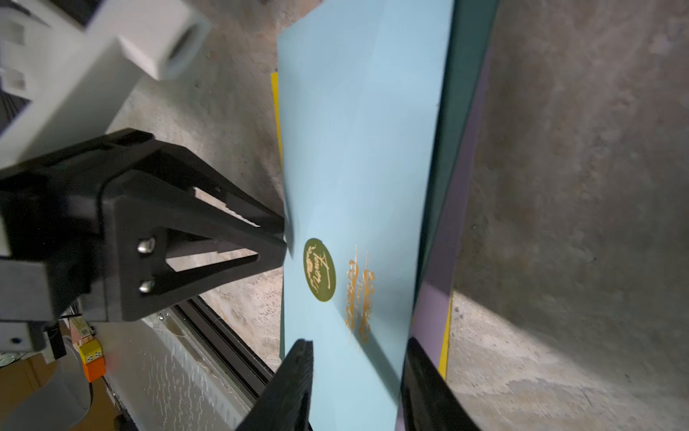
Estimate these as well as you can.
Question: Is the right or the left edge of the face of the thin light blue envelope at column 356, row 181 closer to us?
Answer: right

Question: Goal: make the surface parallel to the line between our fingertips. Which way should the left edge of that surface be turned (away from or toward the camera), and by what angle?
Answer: turn it 48° toward the camera

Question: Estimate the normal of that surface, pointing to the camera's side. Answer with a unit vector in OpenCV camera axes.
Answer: (-0.77, 0.12, -0.63)

